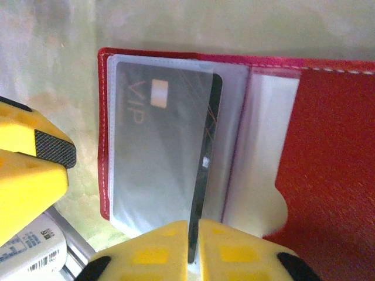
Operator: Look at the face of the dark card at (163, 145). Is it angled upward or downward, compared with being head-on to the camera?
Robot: down
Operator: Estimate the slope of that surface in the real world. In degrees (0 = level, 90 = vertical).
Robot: 3 degrees
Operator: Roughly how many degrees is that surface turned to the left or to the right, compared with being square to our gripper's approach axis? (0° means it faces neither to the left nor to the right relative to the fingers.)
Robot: left by 32 degrees
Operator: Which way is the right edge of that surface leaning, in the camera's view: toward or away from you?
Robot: toward
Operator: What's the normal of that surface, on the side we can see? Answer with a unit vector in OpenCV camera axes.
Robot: [-0.53, 0.18, -0.83]
